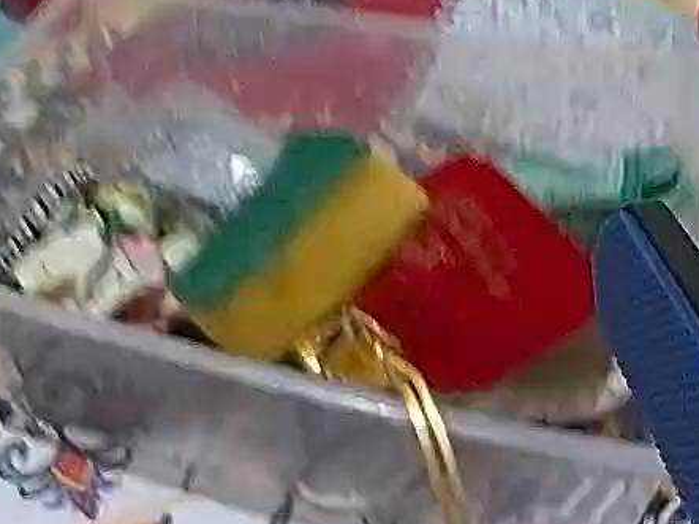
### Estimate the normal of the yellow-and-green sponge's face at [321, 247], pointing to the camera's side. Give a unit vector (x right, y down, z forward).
(0.33, 0.13, -0.93)

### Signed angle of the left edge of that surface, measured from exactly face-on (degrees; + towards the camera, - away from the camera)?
18

